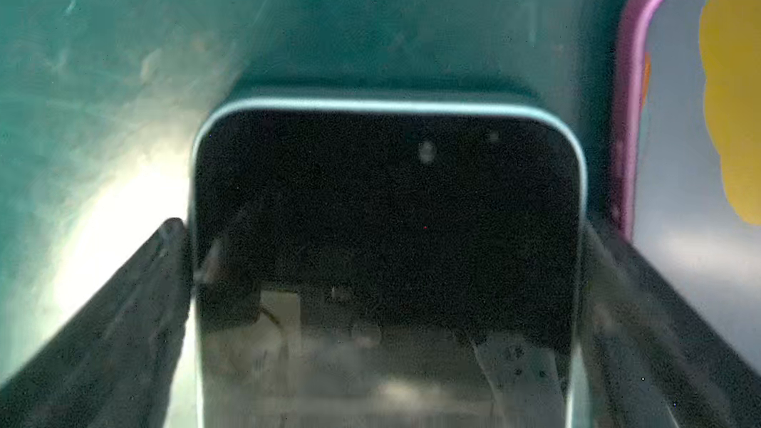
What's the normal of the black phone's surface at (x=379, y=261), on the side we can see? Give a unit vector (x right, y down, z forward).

x=0.01, y=0.53, z=-0.85

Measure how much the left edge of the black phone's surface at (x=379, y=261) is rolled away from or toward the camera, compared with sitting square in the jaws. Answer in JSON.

{"direction": "away", "degrees": 1}

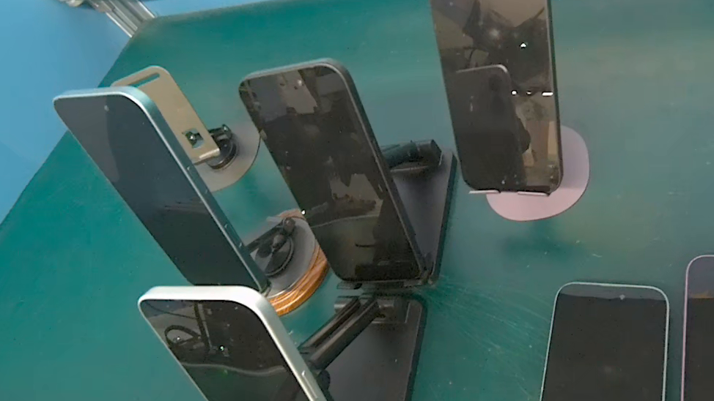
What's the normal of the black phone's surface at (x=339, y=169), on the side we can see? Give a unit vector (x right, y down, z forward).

x=-0.37, y=0.56, z=-0.74

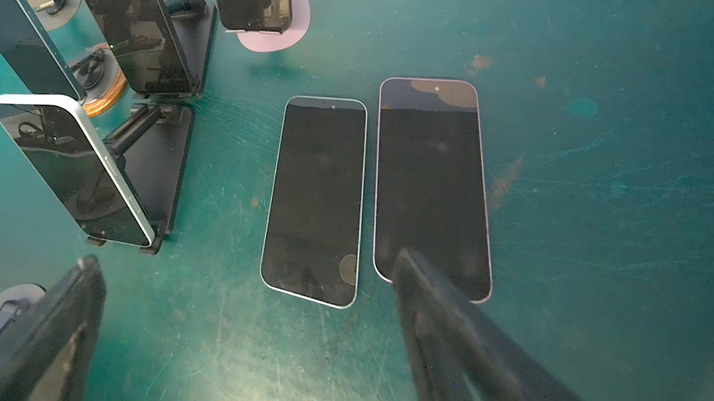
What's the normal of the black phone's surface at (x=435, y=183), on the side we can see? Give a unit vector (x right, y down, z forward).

x=-0.01, y=-0.18, z=-0.98

